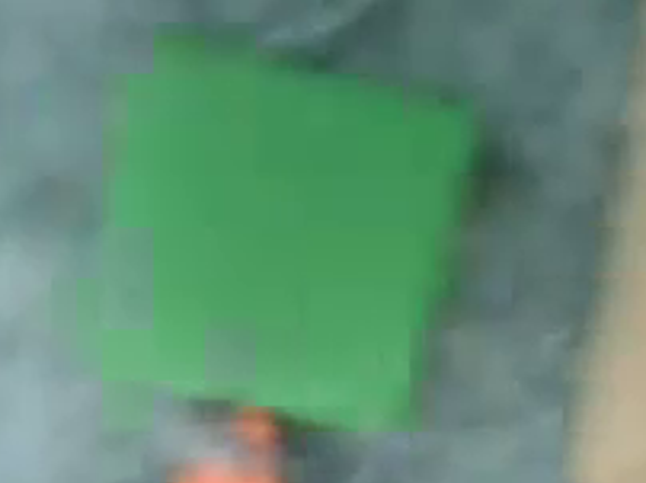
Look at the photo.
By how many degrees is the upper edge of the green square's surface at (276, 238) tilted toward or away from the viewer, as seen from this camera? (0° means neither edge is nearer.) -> 6° toward the viewer
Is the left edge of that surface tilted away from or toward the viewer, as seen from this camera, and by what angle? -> 5° away from the viewer
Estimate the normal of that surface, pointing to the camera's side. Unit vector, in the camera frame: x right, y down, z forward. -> x=-0.06, y=0.11, z=-0.99
